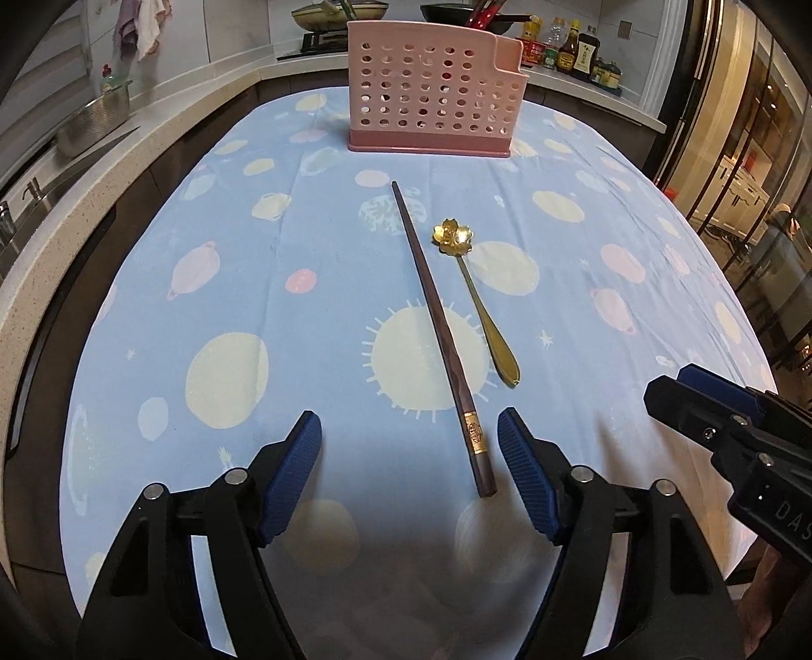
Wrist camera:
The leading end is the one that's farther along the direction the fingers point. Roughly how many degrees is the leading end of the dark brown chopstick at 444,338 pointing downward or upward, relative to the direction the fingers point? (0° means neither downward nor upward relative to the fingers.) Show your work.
Ends: upper 393,181; lower 489,496
Axis, lower to upper (right, down, forward): x=-0.19, y=-0.82, z=0.54
Fingers: x=-0.01, y=-0.27, z=0.96
Result: 41° up
